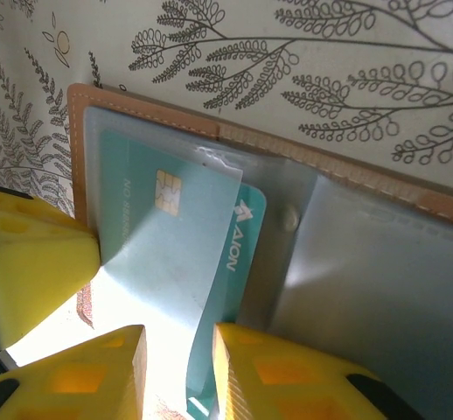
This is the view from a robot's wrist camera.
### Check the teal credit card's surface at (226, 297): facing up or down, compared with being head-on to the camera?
down

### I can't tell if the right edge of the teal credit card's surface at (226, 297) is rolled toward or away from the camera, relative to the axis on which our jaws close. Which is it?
toward the camera

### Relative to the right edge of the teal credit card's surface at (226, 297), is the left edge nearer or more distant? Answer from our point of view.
more distant

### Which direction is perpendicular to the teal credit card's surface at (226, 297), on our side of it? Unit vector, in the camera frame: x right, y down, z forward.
x=-0.51, y=0.30, z=-0.80

